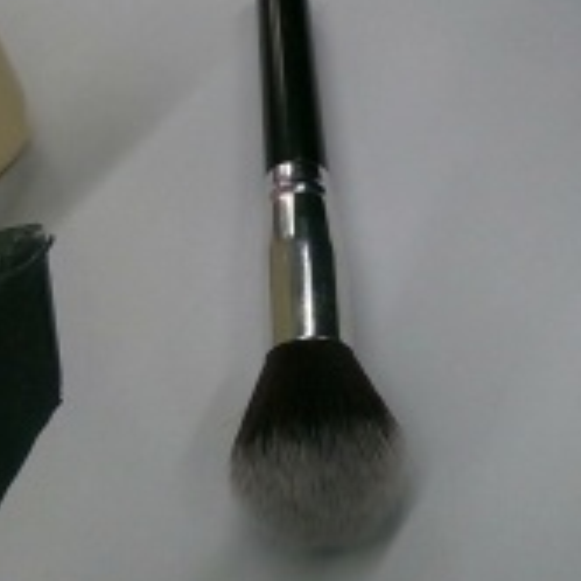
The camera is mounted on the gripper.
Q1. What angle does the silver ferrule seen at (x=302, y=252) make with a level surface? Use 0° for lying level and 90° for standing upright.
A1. 3 deg.

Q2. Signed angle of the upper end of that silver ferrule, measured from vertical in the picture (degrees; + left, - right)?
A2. 4

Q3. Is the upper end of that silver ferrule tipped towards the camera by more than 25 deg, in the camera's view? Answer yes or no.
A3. No.

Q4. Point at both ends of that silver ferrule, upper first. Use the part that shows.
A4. (x=296, y=162) and (x=308, y=342)

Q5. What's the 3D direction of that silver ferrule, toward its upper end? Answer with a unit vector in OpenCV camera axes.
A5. [-0.04, -0.85, 0.53]

